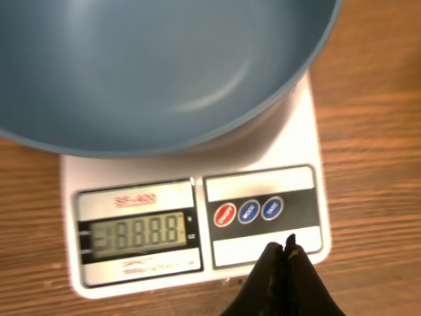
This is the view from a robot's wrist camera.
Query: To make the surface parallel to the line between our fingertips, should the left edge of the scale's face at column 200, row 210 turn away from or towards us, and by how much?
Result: turn it away from us by 7°
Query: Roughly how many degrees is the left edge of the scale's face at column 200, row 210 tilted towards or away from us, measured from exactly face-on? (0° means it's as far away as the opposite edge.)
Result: away from us by 10°
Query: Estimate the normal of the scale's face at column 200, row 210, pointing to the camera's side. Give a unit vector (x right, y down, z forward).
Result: [-0.14, -0.05, -0.99]
